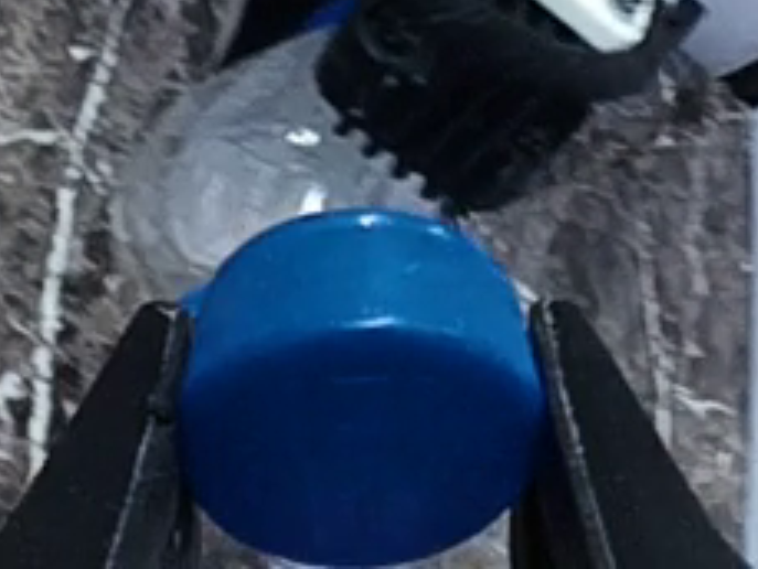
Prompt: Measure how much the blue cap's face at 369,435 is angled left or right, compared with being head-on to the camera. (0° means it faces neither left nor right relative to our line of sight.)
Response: 1 degree right.

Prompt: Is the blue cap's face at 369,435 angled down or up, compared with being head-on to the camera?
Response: Down.

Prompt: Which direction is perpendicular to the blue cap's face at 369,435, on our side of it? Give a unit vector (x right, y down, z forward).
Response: [0.02, 0.49, -0.87]

